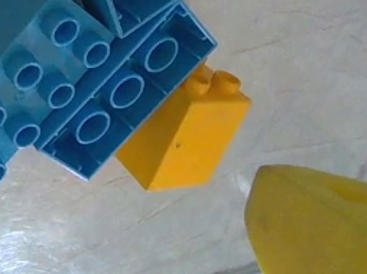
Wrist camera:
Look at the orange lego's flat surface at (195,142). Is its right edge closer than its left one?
no
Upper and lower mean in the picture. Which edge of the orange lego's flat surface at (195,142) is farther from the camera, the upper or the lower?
the lower edge
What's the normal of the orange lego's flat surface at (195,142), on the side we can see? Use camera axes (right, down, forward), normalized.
[0.63, 0.60, -0.50]
